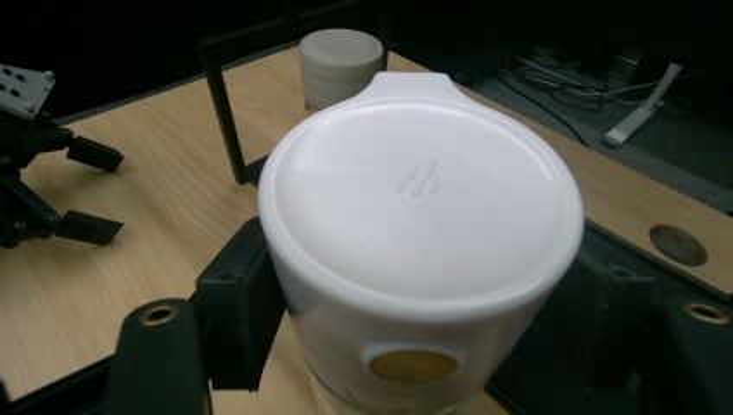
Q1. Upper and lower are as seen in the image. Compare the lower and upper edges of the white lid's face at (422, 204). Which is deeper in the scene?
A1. Upper.

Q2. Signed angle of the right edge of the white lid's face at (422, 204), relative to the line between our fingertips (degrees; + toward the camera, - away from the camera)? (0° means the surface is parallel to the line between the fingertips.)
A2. 1

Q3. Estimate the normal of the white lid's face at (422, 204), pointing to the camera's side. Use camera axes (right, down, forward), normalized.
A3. x=-0.01, y=-0.63, z=-0.78

